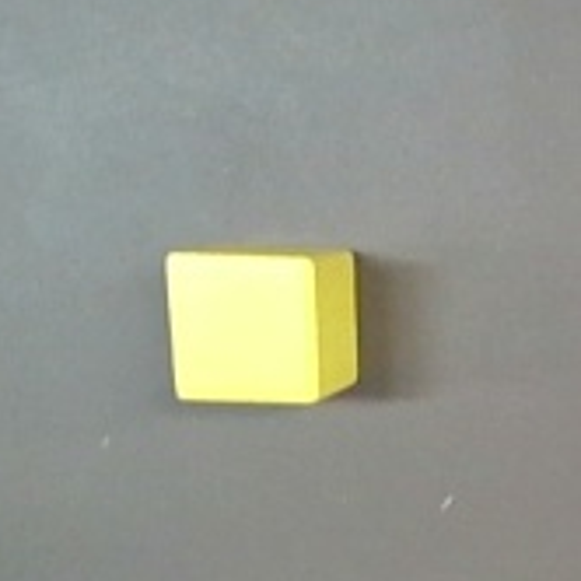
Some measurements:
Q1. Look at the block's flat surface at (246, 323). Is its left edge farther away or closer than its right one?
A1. farther away

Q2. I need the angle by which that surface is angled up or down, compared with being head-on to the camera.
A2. 6 degrees down

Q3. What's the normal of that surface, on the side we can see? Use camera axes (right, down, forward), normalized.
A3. x=-0.34, y=0.08, z=-0.94

